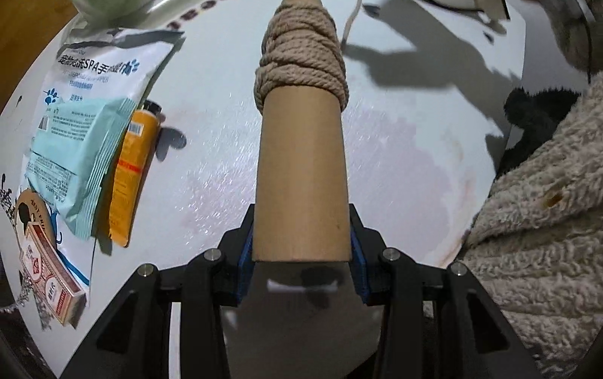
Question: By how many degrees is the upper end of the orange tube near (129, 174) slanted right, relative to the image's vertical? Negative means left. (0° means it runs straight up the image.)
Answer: 15

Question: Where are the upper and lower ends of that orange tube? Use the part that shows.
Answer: (153, 106) and (115, 245)

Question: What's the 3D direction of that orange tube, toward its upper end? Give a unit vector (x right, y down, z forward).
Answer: [0.26, -0.96, 0.06]

